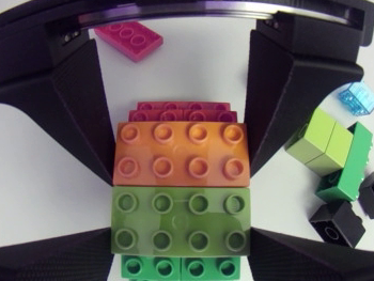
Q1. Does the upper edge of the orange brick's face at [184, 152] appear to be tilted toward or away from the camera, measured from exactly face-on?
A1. away

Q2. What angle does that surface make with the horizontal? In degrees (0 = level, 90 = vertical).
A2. 3°

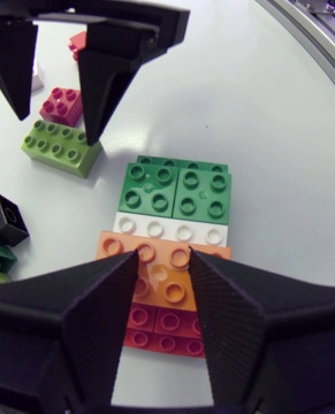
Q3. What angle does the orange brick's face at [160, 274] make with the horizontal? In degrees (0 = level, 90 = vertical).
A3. 6°

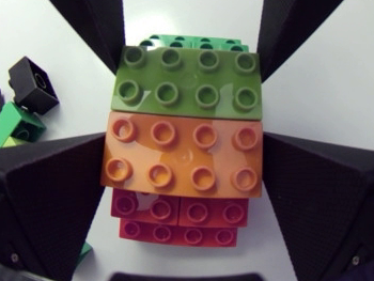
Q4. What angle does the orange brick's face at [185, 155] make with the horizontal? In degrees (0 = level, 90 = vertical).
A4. 1°

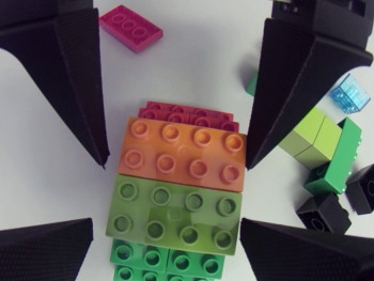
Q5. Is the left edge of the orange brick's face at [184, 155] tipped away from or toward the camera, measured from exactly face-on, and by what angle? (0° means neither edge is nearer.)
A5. toward by 8°

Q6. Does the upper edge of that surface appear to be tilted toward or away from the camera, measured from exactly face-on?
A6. away

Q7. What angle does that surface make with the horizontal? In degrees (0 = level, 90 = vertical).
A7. 5°

